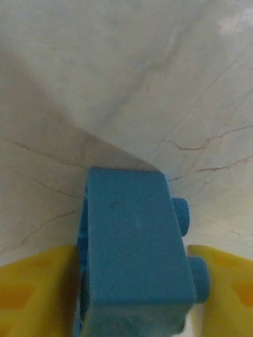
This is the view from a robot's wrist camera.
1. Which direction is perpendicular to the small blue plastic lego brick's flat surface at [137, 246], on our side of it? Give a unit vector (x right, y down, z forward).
x=0.15, y=-0.64, z=-0.75
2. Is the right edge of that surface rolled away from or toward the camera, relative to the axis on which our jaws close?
Away
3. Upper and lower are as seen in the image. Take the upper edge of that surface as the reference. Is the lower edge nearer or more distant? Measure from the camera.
Nearer
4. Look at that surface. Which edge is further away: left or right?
Right
